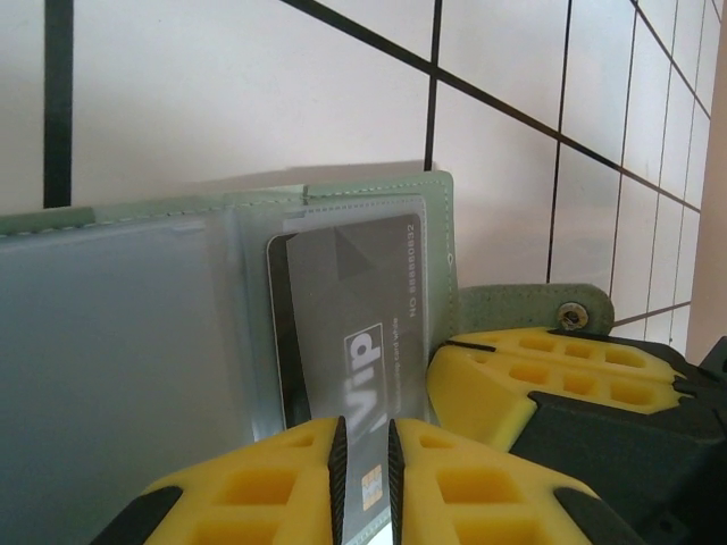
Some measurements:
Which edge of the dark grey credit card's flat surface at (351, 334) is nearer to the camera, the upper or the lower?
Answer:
The upper edge.
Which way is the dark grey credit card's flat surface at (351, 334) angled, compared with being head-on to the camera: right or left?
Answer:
Right.
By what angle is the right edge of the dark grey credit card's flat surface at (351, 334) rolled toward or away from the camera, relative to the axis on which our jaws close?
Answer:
Away from the camera by 45°.
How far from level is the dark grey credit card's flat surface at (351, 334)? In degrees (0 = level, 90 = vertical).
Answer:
1°.
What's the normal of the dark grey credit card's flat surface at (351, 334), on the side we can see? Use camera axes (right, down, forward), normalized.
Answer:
x=0.71, y=0.07, z=-0.70
